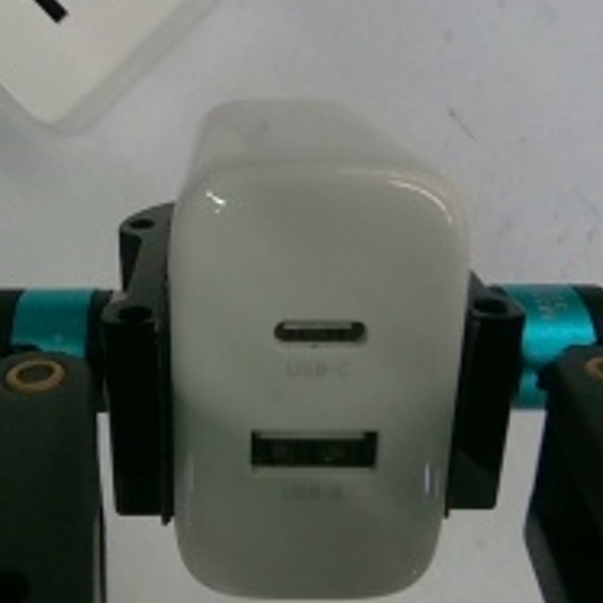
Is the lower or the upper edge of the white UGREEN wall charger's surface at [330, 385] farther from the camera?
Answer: The lower edge.
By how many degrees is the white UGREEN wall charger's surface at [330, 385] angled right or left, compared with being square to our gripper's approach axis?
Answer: Left by 2°.
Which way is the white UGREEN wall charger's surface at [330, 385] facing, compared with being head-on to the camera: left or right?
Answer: Right.
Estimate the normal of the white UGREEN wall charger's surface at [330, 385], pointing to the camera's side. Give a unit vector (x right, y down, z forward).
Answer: [0.10, 0.38, -0.92]
